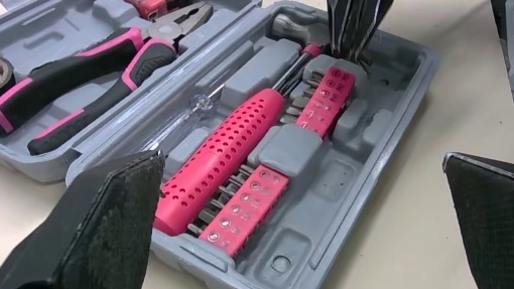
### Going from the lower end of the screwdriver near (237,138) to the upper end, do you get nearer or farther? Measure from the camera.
Farther.

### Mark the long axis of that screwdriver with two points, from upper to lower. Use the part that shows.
(318,46) and (157,229)

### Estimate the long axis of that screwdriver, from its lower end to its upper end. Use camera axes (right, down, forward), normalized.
x=0.48, y=-0.59, z=0.66

